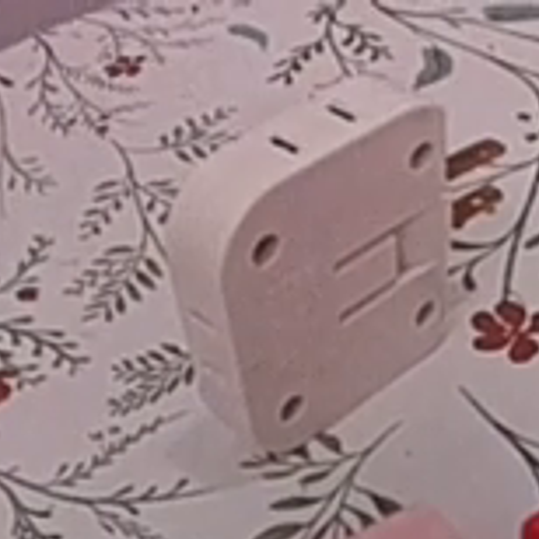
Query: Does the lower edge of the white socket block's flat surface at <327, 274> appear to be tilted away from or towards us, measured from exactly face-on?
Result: away from us
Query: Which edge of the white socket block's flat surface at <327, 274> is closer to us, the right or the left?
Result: the left edge
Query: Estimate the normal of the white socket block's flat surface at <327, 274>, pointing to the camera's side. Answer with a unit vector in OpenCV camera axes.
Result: [0.65, 0.42, -0.64]
